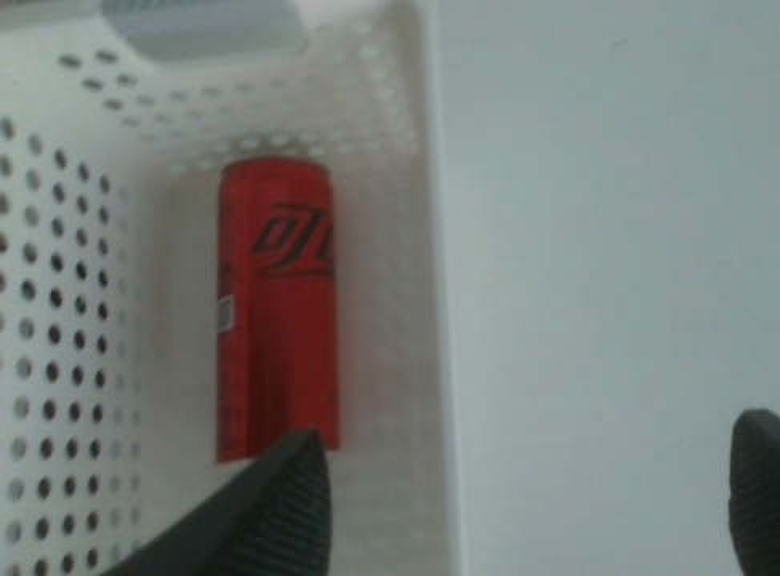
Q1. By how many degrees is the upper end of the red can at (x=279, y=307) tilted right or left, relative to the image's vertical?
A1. left by 1°

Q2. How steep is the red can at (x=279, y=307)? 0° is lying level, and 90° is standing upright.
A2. 3°

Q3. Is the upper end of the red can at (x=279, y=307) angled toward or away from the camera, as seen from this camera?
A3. away from the camera

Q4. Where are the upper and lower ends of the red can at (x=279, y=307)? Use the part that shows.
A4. (x=277, y=158) and (x=280, y=457)

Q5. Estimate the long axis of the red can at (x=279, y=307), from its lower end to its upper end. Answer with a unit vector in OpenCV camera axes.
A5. (-0.04, -0.98, 0.19)

